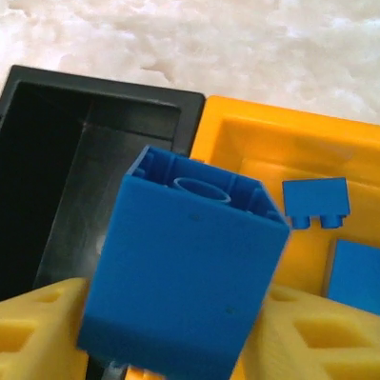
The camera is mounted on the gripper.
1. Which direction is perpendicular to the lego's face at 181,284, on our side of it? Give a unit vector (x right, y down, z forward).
[-0.04, 0.32, -0.95]
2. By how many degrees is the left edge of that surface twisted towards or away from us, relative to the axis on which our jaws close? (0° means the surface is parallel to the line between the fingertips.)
Away by 7 degrees
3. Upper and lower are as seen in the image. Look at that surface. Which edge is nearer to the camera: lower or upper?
Upper
